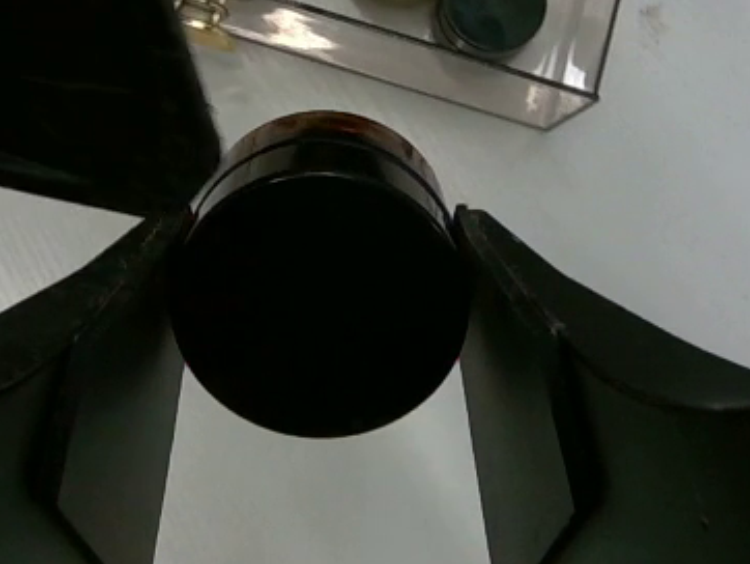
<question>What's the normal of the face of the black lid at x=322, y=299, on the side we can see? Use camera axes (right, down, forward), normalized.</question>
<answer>[0.07, 0.44, -0.90]</answer>
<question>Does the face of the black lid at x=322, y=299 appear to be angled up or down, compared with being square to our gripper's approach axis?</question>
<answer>Up.</answer>
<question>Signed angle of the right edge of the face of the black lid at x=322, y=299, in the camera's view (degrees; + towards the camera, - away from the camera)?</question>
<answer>-1</answer>
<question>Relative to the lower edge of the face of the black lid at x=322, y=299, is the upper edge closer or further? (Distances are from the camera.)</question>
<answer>Closer.</answer>
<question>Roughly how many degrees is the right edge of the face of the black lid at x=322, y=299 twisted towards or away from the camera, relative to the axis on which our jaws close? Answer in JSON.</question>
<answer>{"direction": "away", "degrees": 2}</answer>
